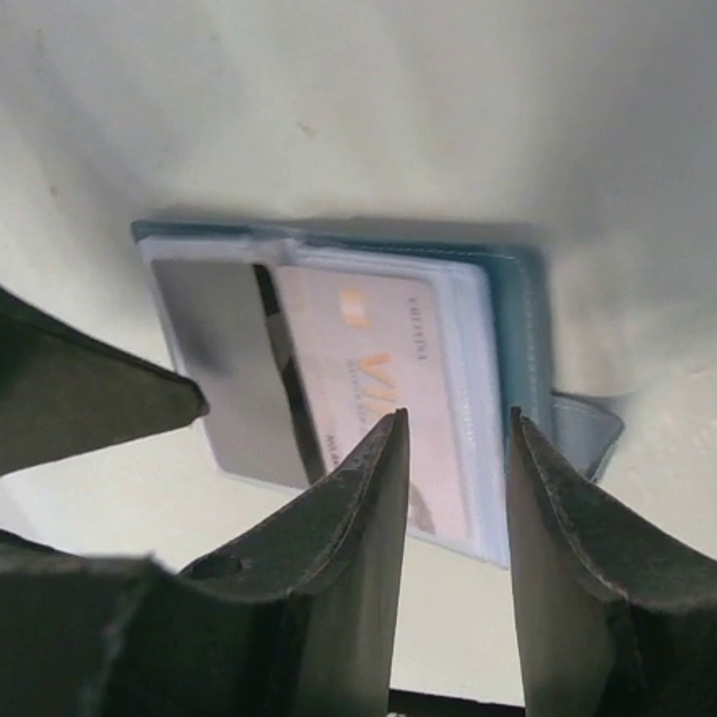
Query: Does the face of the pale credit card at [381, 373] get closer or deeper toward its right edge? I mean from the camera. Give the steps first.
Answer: Normal (right, down, forward): [-0.62, 0.44, -0.66]
Result: closer
